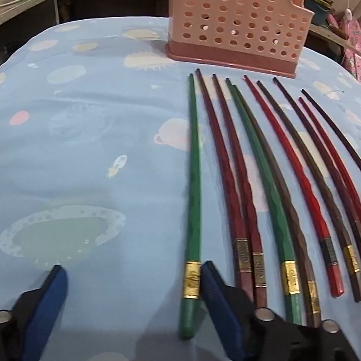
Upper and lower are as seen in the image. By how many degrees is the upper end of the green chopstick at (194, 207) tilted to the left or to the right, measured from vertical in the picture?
to the right by 1 degree
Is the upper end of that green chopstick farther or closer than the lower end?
farther
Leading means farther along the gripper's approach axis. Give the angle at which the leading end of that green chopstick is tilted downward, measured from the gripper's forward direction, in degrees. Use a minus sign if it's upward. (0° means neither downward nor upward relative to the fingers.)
-42
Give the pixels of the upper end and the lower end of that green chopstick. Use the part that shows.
(190, 73) and (186, 339)
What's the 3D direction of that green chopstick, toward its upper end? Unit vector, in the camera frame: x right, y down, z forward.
[0.04, -0.78, 0.62]
